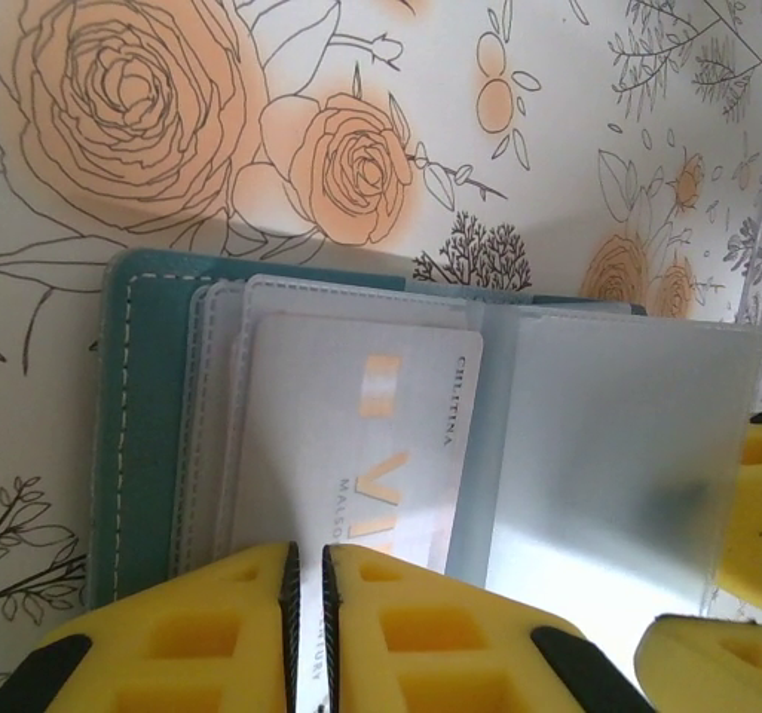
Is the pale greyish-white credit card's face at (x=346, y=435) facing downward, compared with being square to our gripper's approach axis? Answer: Nope.
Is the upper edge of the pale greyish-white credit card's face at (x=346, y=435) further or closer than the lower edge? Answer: Closer.
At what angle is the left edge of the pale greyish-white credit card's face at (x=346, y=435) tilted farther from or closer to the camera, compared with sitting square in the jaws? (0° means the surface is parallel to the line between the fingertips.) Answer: 34° closer to the camera.
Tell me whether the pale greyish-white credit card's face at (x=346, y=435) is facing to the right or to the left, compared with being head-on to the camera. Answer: To the right.
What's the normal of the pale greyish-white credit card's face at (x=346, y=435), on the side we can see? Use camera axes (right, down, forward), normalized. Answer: [0.66, 0.19, -0.73]
